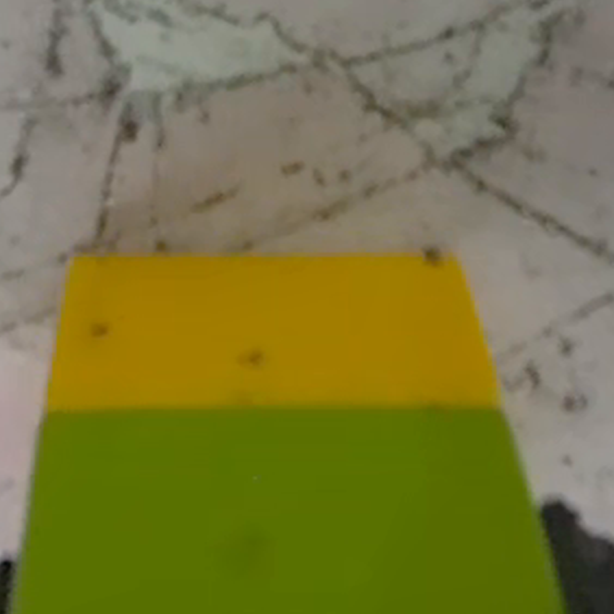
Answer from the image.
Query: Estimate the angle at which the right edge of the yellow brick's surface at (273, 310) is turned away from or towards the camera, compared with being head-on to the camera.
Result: 4° away from the camera
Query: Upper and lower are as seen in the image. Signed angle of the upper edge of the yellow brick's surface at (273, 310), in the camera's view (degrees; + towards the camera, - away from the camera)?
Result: -50
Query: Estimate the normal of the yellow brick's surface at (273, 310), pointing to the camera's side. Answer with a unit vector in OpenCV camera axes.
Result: x=0.05, y=-0.76, z=-0.64
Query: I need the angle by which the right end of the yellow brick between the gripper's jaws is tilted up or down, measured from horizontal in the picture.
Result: 0°
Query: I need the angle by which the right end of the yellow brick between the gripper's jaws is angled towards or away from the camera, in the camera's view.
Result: 4° away from the camera
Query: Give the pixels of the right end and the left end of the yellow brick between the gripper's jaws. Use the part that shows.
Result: (494, 332) and (48, 335)
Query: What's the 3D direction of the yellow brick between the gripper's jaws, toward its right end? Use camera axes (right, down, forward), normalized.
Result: x=1.00, y=-0.01, z=0.09
